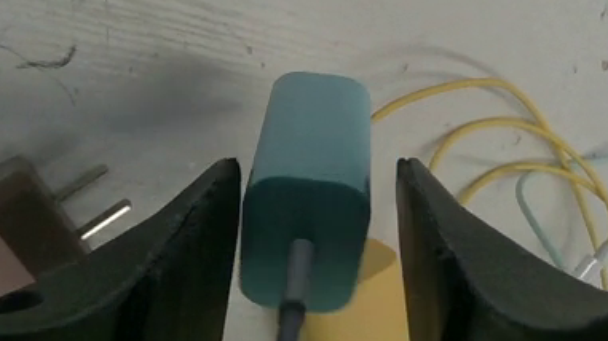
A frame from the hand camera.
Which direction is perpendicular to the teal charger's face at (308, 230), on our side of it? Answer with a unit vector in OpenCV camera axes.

(-0.05, 0.45, -0.89)

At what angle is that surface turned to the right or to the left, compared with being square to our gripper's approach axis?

1° right.

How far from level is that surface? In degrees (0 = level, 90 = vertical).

33°.

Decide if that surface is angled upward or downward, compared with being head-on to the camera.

Down.

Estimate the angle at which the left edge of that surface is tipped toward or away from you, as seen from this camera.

3° away.

